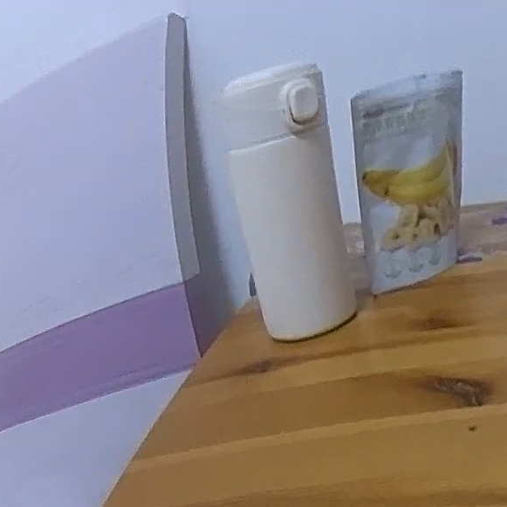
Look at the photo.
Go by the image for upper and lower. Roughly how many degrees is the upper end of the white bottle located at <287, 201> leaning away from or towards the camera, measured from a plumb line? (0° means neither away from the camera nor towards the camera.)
towards by 2°

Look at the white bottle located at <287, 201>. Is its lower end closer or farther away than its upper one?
farther away

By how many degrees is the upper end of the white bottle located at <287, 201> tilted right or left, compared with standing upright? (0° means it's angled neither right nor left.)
right by 1°

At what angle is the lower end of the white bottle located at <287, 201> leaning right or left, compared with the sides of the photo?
right by 9°

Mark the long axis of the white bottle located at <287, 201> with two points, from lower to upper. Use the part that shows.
<313, 335> and <271, 68>

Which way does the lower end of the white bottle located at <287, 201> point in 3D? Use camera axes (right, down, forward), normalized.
[0.25, 0.93, 0.26]

